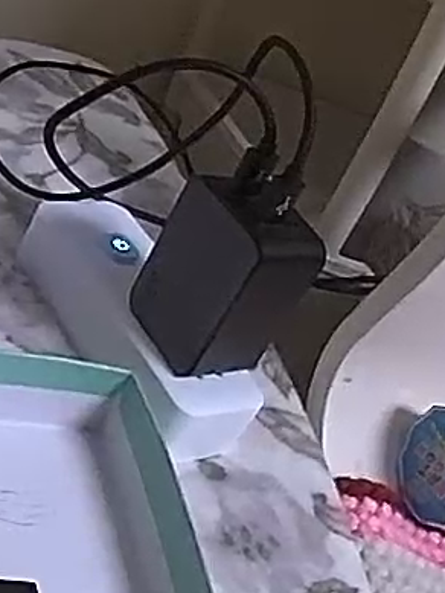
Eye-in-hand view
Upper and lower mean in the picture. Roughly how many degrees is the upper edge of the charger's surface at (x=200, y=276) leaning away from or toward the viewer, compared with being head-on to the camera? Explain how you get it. Normal (right, down, forward): [-0.69, 0.08, -0.72]
Result: toward the viewer by 5 deg
